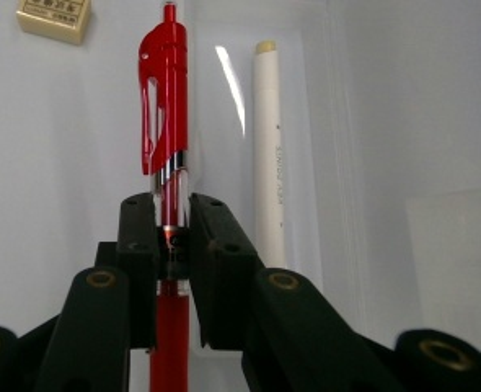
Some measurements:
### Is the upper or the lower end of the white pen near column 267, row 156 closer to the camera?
lower

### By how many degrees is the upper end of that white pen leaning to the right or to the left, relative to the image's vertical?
left by 2°

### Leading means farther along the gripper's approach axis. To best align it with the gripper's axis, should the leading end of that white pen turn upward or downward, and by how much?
turn it down by 59°

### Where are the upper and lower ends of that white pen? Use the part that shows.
column 264, row 41 and column 270, row 266

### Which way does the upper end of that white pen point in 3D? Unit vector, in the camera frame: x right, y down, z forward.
[-0.01, -0.97, 0.23]

